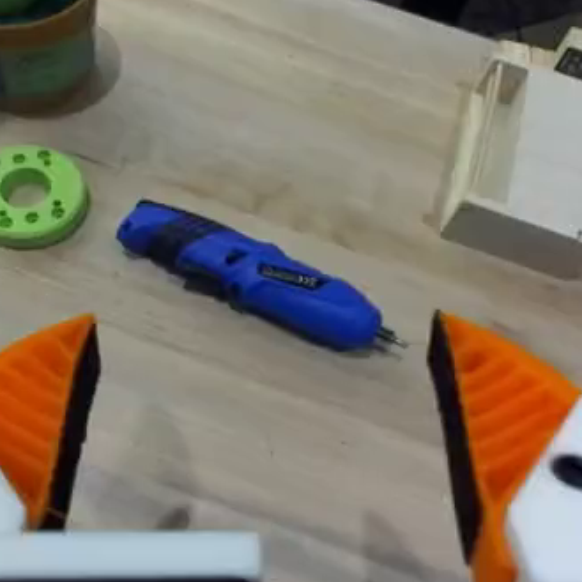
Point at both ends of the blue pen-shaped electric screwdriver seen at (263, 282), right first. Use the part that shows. (403, 348) and (124, 217)
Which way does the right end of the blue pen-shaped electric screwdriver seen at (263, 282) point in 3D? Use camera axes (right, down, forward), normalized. (0.90, 0.42, -0.10)
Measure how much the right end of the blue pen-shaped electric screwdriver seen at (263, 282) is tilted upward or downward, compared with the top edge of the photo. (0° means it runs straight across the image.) 25 degrees down
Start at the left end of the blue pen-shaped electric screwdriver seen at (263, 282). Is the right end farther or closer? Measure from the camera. closer
